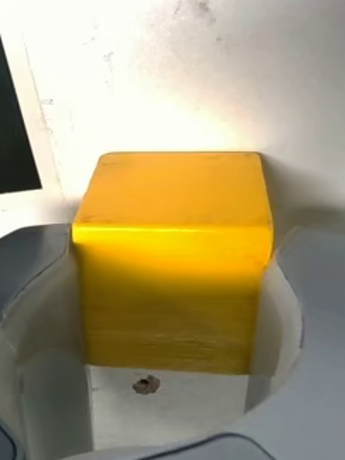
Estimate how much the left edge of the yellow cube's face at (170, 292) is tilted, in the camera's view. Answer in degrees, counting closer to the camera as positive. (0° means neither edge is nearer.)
-6
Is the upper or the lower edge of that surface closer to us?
the upper edge
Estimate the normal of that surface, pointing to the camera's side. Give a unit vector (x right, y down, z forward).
x=-0.09, y=0.43, z=-0.90
